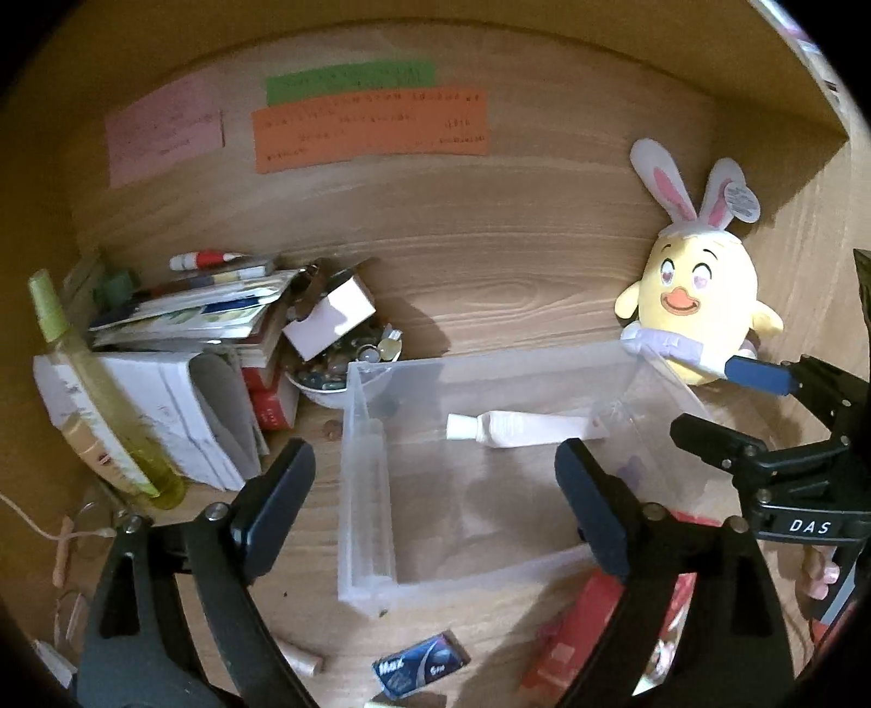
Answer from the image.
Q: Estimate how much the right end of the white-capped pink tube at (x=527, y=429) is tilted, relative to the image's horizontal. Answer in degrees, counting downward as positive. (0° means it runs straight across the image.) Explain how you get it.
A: Ends: right (x=607, y=427); left (x=445, y=428)
Result: 0
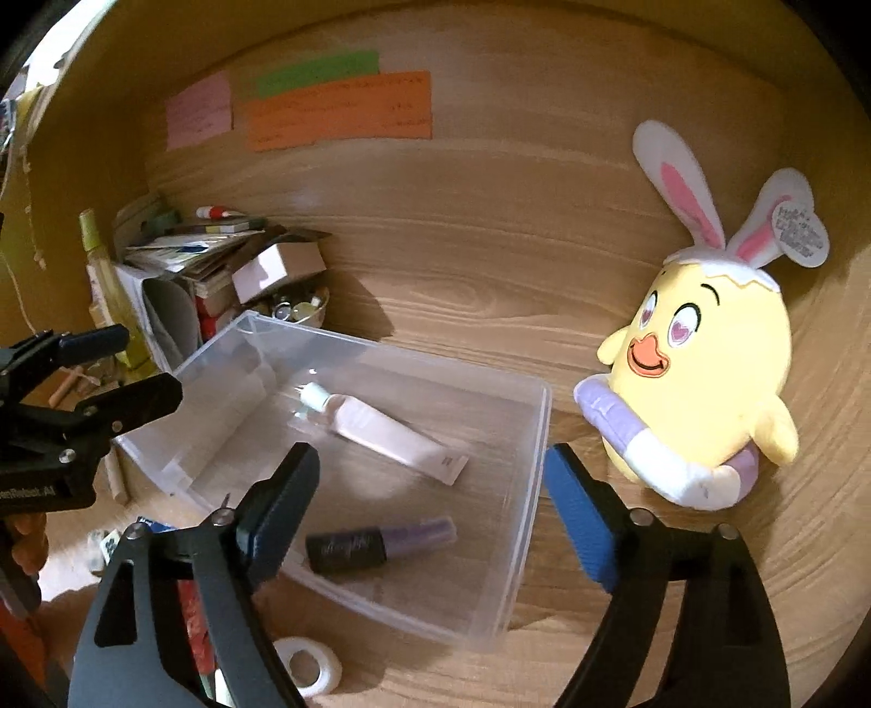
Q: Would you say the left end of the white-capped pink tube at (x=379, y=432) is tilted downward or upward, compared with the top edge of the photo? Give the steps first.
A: Ends: left (x=299, y=387); right (x=461, y=473)
Result: upward
